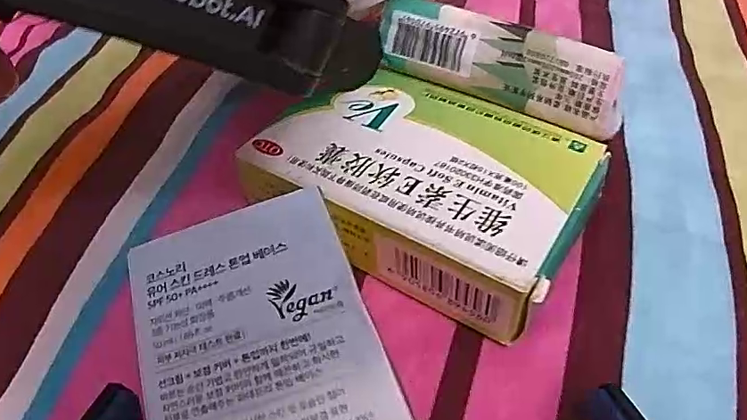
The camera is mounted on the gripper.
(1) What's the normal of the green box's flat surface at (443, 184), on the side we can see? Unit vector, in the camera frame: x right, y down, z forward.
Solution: (-0.10, -0.67, -0.74)
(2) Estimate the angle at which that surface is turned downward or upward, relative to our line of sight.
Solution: Up by 45°
